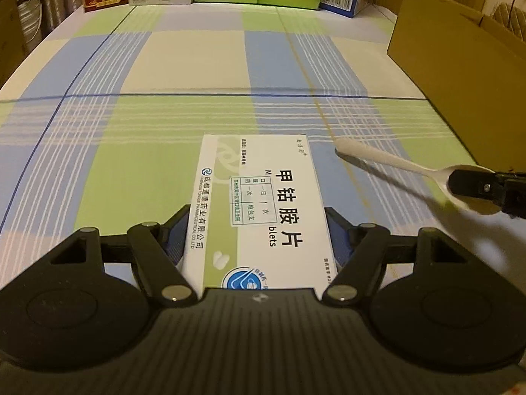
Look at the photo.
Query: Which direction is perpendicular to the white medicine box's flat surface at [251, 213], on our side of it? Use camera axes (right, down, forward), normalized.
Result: x=0.02, y=-0.65, z=-0.76
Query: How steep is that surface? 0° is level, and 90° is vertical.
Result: 8 degrees
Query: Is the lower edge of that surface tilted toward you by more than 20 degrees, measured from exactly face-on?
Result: yes
